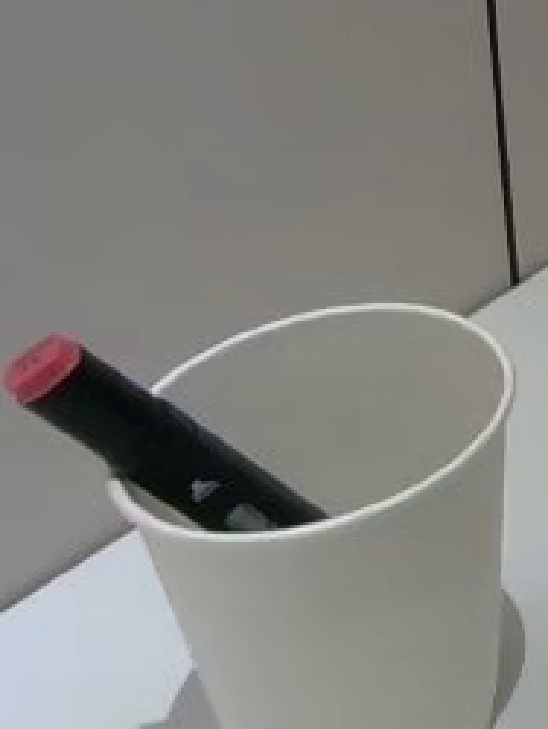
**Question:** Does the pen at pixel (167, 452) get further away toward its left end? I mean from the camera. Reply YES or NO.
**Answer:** NO

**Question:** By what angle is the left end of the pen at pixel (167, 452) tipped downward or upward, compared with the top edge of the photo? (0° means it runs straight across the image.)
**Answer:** Upward by 32°.

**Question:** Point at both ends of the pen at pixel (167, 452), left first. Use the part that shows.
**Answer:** (15, 360) and (307, 539)

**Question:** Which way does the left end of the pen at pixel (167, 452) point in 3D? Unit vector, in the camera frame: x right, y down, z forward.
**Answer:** (-0.69, -0.57, -0.44)

